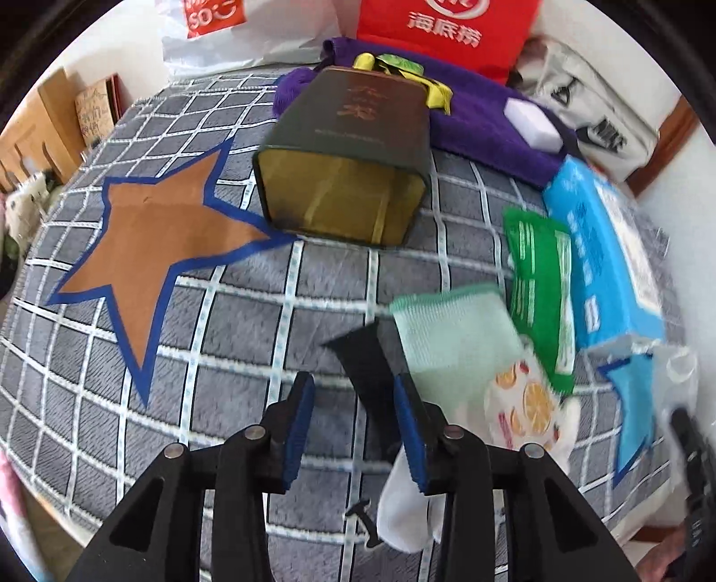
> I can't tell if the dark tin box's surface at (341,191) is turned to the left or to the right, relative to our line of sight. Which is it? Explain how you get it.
Normal (right, down, forward): (-0.16, 0.90, -0.41)
Result: left
